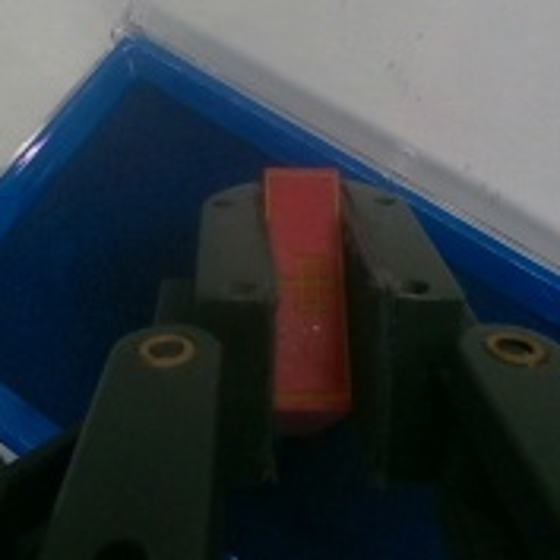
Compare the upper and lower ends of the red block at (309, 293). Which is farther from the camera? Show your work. Ends: upper (300, 167); lower (317, 425)
Axis, lower to upper (right, down, forward): [-0.04, -0.94, 0.34]
Result: Upper.
